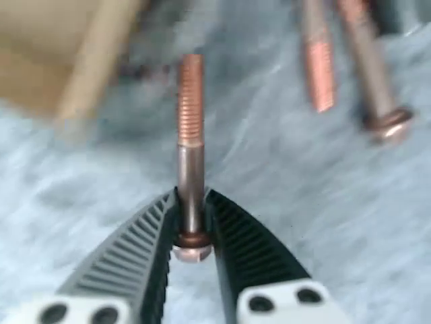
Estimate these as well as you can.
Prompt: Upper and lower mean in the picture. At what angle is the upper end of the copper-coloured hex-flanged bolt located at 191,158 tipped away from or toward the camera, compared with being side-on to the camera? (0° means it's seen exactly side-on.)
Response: 3° toward.

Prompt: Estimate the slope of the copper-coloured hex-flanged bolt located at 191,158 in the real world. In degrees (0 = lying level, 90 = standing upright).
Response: 22°.

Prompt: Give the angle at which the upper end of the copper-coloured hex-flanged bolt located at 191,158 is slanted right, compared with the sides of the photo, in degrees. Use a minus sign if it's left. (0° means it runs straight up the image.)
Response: 0

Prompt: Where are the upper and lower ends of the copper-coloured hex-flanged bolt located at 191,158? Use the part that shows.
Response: 190,54 and 191,261

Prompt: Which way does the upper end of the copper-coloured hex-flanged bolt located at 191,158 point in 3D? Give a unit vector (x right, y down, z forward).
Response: [0.00, -1.00, -0.06]

